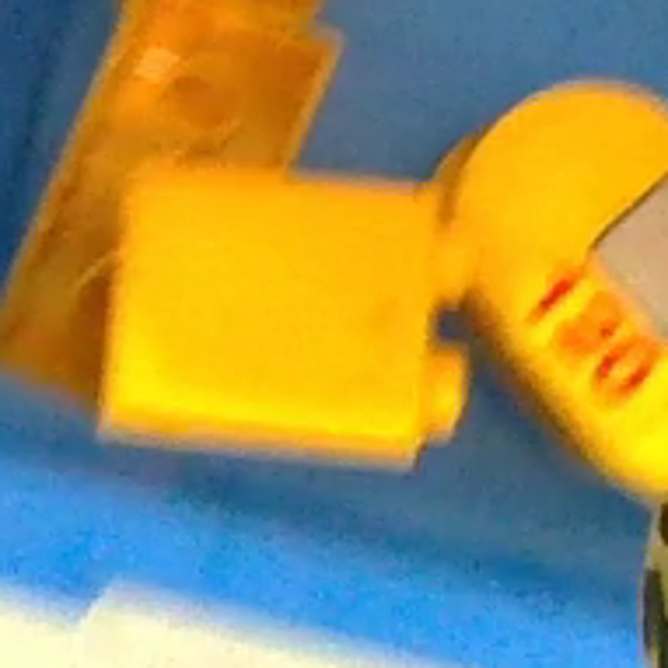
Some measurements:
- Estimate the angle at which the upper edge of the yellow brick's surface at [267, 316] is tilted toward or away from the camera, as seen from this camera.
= Away by 2 degrees
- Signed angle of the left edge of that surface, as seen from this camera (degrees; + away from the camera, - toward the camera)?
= -2
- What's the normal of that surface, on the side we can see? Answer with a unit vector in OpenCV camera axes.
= x=0.08, y=-0.03, z=-1.00
